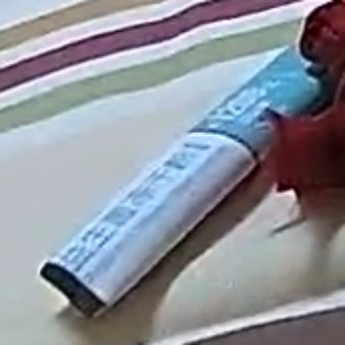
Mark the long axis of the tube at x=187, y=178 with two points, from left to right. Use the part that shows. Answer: x=64, y=302 and x=313, y=57
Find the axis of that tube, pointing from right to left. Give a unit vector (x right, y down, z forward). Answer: x=-0.58, y=0.56, z=-0.60
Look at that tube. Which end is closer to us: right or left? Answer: the left end
